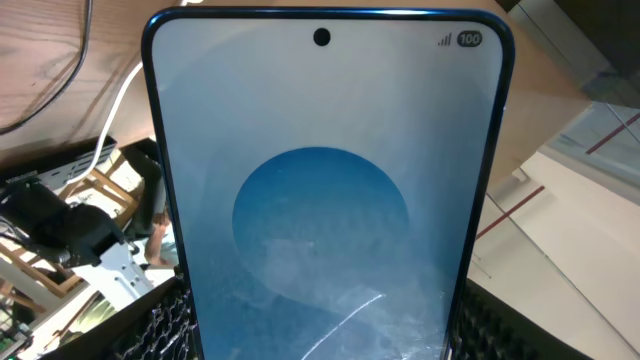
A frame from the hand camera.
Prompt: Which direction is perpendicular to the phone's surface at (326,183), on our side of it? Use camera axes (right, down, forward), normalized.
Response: x=-0.06, y=0.37, z=-0.93

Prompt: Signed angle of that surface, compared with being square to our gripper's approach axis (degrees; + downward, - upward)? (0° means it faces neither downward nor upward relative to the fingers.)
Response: -4

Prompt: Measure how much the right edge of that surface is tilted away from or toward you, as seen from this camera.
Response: toward me by 2 deg

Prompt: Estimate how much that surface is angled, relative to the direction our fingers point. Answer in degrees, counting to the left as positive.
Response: 3

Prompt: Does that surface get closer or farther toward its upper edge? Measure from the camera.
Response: closer

